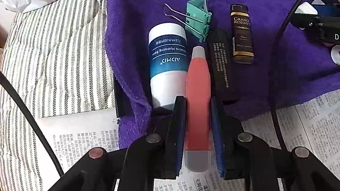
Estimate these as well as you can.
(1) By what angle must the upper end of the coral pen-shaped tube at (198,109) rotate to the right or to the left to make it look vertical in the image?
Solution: turn it 1 deg left
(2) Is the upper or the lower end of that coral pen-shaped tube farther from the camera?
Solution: upper
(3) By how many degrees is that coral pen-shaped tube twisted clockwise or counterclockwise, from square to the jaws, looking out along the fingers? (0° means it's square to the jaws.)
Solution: 1 deg CW
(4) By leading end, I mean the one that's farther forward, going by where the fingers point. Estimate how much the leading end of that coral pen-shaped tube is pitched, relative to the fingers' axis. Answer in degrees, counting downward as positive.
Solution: -47
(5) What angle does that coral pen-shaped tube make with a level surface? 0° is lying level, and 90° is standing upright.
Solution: 2 deg
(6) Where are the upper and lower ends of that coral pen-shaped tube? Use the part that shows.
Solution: (198,46) and (197,172)
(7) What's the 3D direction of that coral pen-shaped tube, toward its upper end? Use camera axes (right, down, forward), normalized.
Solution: [0.07, -0.96, 0.26]
